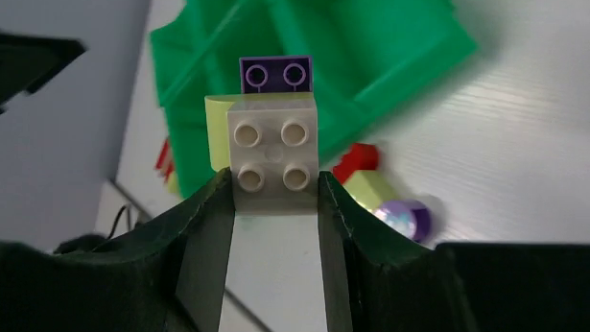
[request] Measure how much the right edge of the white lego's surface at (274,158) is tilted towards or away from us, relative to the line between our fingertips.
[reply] 0 degrees.
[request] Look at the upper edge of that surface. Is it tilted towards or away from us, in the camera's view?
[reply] Towards.
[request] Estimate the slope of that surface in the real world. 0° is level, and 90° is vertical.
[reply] 47 degrees.
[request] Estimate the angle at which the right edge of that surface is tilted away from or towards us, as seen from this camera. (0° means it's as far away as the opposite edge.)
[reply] 4 degrees towards.
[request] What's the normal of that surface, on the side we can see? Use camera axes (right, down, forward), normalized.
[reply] (-0.01, 0.29, -0.96)
